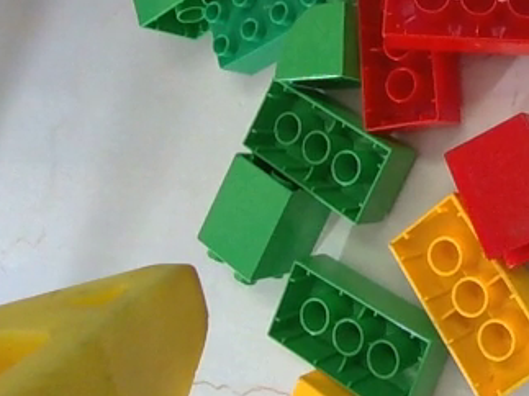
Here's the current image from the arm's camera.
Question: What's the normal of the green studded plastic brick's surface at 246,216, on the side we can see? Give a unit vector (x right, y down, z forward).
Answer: [-0.65, 0.01, -0.76]

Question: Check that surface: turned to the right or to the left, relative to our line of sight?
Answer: To the left.

